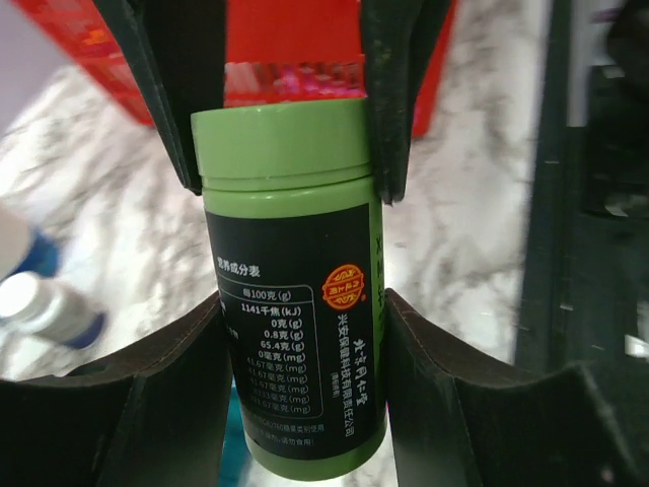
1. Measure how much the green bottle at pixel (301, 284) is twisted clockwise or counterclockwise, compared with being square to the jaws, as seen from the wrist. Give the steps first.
Ends: upper (290, 103); lower (314, 480)
Axis, lower to upper (right, down, forward): [-0.04, -0.95, -0.30]
Fingers: [0.00, -0.76, 0.65]
Result: CCW by 2°.
